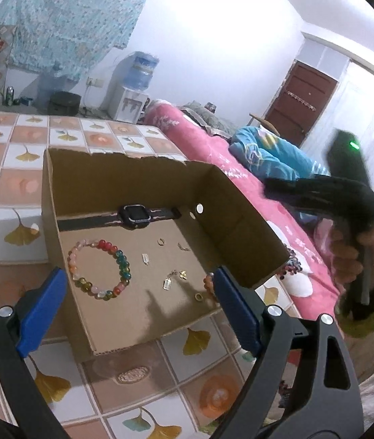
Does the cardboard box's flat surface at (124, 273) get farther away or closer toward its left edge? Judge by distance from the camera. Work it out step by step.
Normal (right, down, forward): (0.49, -0.65, -0.59)
Result: Closer
